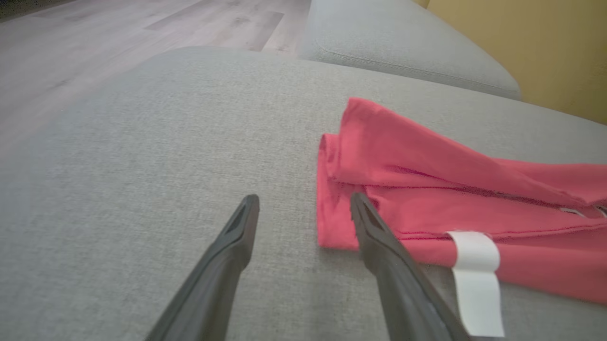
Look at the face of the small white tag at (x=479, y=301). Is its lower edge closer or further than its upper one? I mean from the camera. closer
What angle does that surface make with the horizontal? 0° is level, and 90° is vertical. 11°
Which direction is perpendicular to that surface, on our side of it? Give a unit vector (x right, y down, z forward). x=-0.01, y=-0.54, z=-0.84
